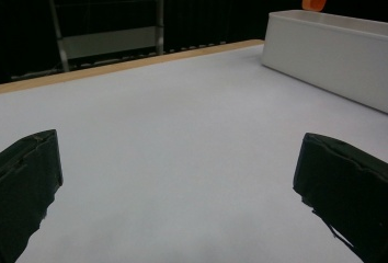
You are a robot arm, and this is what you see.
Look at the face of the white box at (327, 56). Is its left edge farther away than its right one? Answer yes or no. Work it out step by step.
Normal (right, down, forward): [-0.81, 0.32, -0.49]
Result: Yes.

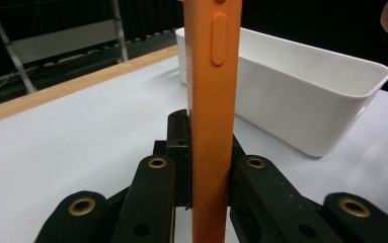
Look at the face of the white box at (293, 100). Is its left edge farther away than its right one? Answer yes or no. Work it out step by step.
Normal (right, down, forward): [-0.73, 0.47, -0.49]
Result: Yes.

